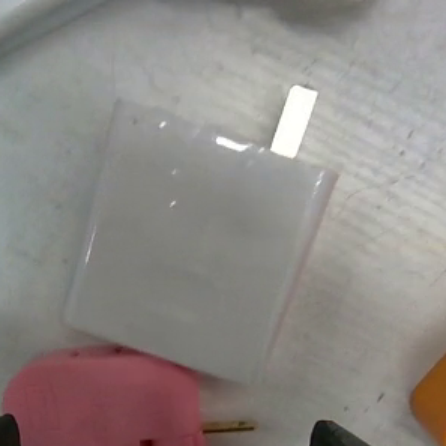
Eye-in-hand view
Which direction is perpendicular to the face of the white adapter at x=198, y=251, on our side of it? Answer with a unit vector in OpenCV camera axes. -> x=-0.03, y=0.03, z=-1.00
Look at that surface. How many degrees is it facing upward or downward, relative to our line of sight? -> Downward by 5°.
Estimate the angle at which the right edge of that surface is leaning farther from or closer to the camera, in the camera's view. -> Closer to the camera by 4°.
